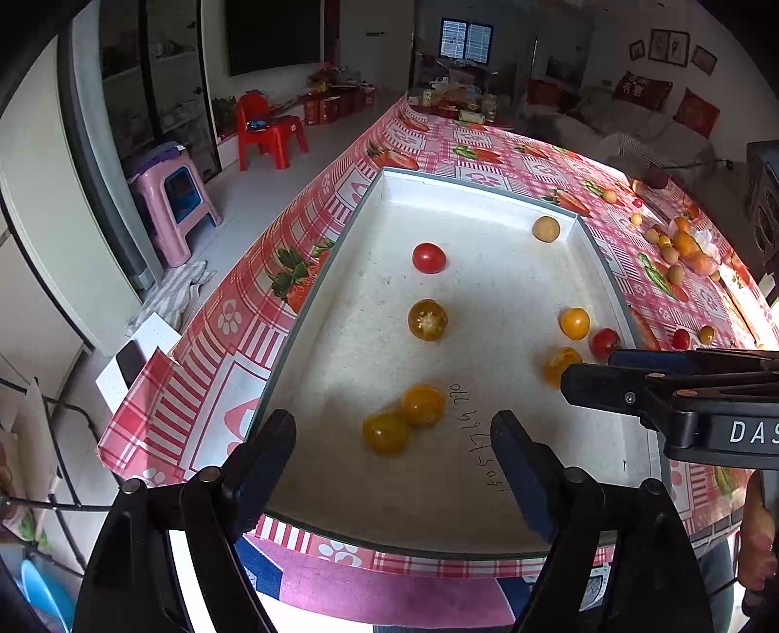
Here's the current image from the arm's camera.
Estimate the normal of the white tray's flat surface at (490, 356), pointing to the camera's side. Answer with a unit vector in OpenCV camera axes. [0.06, -0.65, -0.76]
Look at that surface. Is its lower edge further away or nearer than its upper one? nearer
